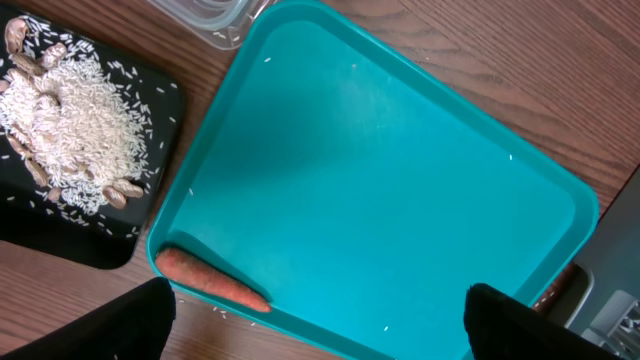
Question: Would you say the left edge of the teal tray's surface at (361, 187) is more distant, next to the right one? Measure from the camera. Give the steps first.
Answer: Normal (right, down, forward): (0.09, 0.29, -0.95)
Result: nope

